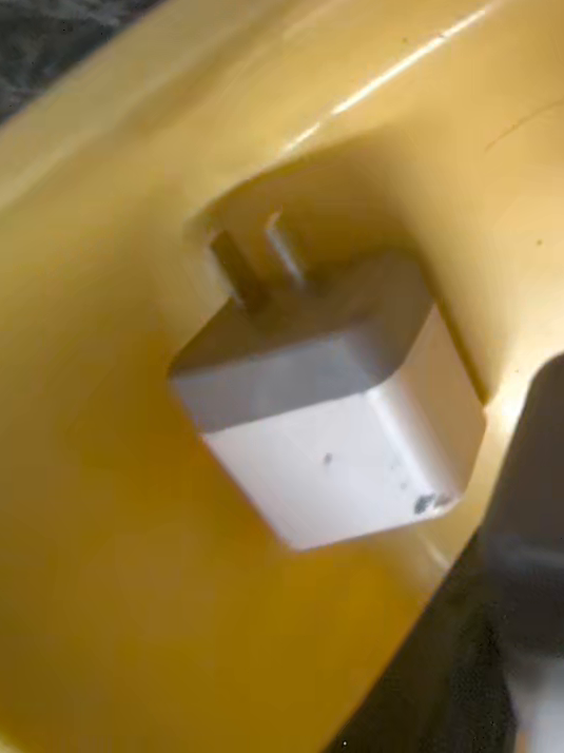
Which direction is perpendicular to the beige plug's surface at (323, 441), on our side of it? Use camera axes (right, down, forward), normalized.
x=-0.40, y=0.60, z=-0.70
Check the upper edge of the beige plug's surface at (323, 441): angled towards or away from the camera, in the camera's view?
Towards the camera
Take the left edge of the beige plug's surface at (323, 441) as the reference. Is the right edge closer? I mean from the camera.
Yes
